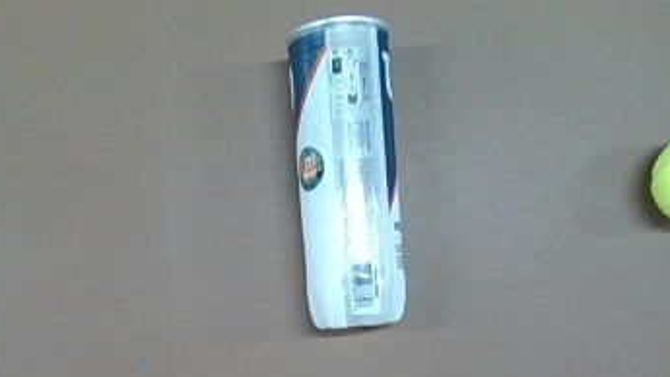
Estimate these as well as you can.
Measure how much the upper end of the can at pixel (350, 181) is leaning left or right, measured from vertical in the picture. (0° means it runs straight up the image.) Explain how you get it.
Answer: Ends: upper (344, 15); lower (355, 327)
Result: left by 2 degrees
